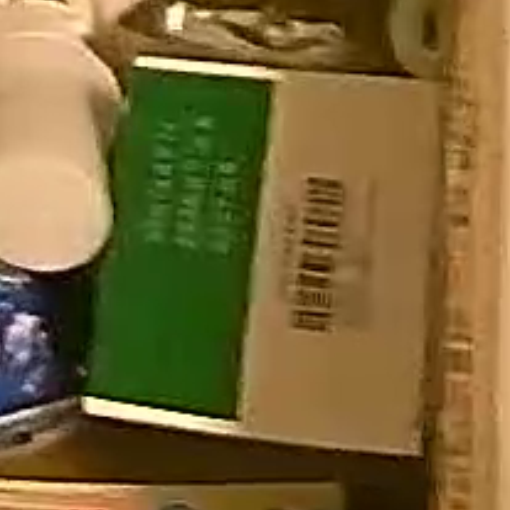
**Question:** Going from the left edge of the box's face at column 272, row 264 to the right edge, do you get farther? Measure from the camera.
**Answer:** no

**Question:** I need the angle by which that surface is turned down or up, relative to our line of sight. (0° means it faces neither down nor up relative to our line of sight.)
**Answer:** 8 deg up

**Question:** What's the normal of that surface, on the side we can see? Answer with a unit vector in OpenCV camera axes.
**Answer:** [-0.26, -0.14, -0.95]

